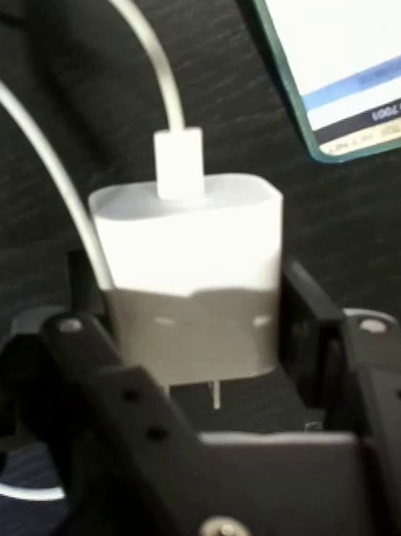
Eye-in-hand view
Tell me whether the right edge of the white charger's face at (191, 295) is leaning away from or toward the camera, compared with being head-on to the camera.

away

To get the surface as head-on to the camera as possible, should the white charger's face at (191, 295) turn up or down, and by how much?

turn it 22° up

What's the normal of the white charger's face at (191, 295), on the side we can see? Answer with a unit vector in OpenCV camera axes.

x=0.18, y=0.33, z=-0.93

